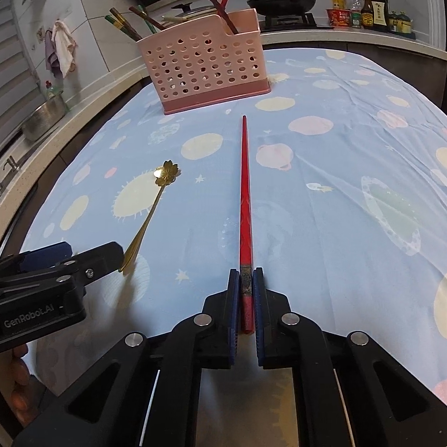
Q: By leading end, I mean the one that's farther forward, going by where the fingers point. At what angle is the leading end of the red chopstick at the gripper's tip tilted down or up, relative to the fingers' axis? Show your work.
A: Ends: upper [244, 115]; lower [248, 334]
Axis, lower to upper (right, down, forward): (0.05, -0.77, 0.63)
Fingers: (0.10, -0.26, 0.96)
Result: 35 deg up.
